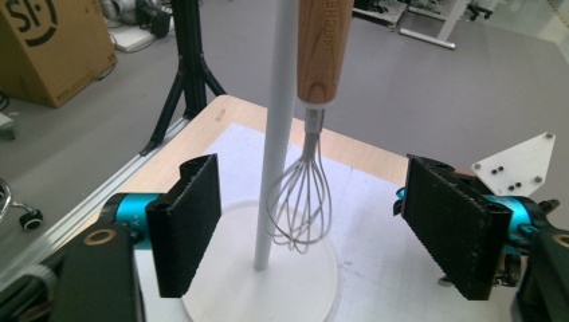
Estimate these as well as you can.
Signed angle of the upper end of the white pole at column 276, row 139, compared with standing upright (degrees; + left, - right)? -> 3
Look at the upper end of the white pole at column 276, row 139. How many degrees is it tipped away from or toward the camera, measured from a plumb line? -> 2° toward the camera
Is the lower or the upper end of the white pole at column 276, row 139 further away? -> The lower end
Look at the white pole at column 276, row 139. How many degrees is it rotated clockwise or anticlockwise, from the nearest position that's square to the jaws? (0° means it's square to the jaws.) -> 8° clockwise
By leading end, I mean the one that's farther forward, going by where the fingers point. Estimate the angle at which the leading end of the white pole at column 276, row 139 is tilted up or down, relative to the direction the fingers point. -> 62° down
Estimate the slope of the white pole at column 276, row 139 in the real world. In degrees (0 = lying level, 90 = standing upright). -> 87°
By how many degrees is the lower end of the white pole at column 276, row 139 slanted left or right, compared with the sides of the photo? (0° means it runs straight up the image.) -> 7° left
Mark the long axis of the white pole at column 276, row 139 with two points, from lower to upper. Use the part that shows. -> column 259, row 270 and column 294, row 0
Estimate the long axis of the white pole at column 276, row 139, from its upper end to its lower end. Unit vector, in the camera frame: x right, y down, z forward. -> [-0.12, 0.69, 0.71]
